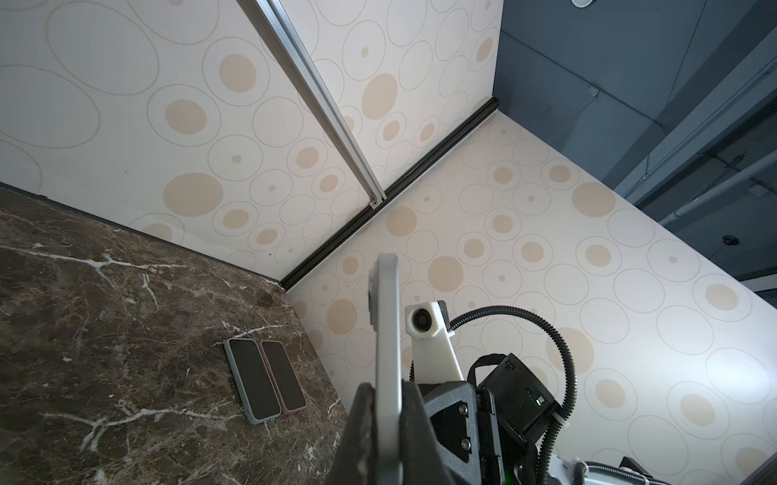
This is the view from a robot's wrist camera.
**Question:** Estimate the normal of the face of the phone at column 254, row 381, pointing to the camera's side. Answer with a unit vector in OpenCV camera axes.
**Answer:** (0.78, -0.63, -0.01)

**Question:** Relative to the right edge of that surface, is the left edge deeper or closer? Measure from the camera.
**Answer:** closer

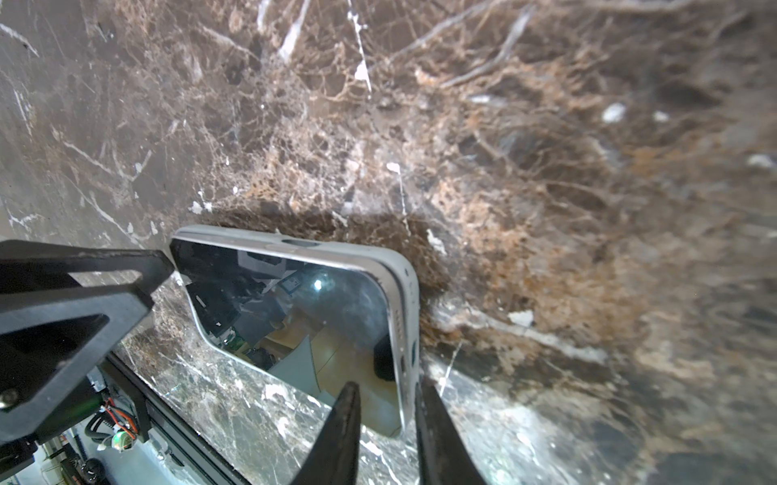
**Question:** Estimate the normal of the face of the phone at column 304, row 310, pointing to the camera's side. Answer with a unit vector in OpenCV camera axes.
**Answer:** (-0.47, 0.30, -0.83)

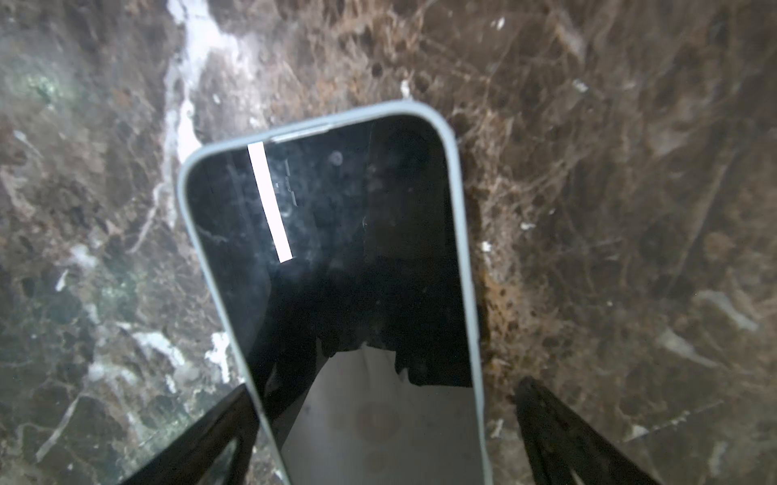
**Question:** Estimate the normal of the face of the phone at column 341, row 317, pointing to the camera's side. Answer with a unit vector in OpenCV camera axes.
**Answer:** (-0.02, 0.29, -0.96)

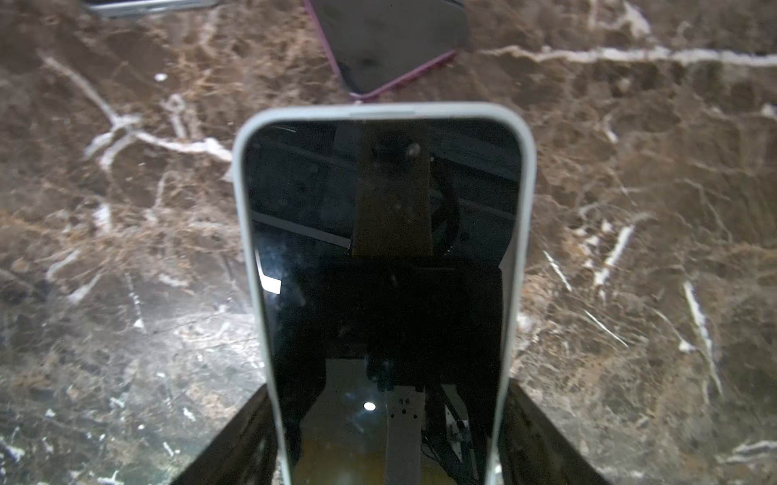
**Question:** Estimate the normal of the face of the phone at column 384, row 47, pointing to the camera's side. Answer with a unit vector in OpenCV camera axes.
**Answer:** (0.08, 0.20, -0.98)

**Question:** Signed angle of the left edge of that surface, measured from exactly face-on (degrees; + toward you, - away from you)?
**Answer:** 4

